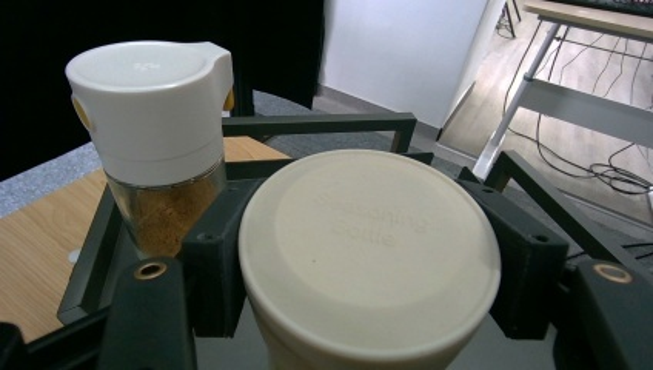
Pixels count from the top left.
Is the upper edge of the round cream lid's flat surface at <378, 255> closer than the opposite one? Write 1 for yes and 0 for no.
0
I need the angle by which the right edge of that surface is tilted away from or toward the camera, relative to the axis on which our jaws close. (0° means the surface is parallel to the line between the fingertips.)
2° away
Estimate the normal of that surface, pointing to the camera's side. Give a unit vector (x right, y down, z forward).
[0.04, -0.71, -0.70]
